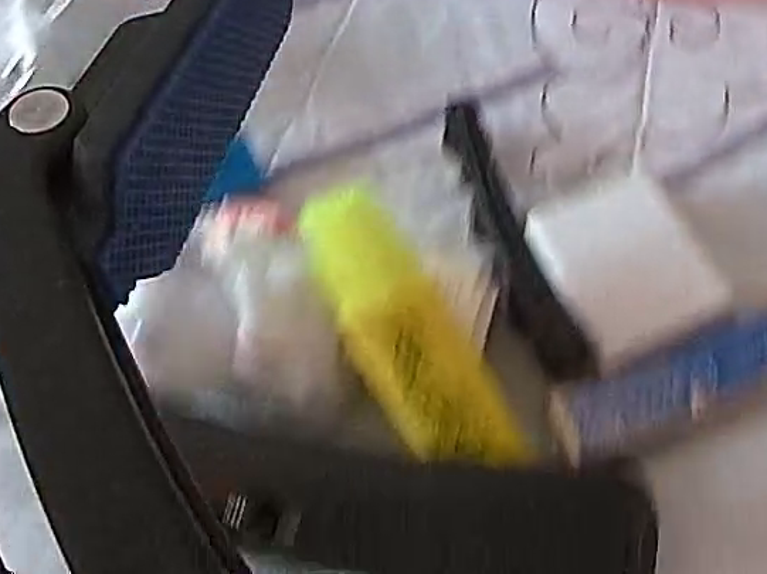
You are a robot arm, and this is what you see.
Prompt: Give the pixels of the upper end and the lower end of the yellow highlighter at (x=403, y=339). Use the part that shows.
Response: (x=328, y=192) and (x=489, y=479)

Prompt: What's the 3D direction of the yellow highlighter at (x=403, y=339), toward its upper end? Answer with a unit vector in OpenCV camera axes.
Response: x=-0.41, y=-0.89, z=-0.21

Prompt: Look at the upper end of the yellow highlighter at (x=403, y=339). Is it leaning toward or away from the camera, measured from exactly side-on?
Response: Toward.

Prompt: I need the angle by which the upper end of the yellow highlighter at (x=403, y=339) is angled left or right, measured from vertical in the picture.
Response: Left by 29°.

